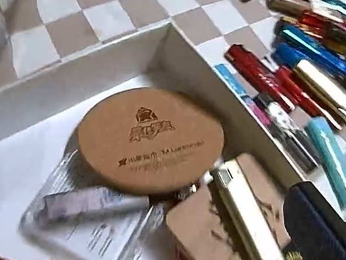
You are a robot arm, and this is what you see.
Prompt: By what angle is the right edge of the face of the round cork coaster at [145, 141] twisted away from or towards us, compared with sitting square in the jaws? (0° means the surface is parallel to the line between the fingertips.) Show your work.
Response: Normal (right, down, forward): x=0.06, y=-0.71, z=-0.70
Line between the fingertips: x=0.99, y=0.00, z=0.11
Result: 1 degree towards us

